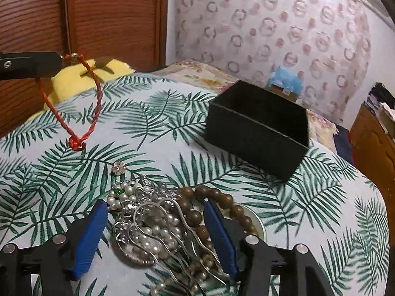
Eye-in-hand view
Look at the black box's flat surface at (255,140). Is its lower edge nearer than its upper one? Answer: Nope
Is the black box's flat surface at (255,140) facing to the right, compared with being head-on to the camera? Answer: Nope
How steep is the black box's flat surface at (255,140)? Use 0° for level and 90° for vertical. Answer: 90 degrees
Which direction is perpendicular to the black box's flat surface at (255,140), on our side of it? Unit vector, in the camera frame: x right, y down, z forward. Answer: x=-0.51, y=0.51, z=-0.69
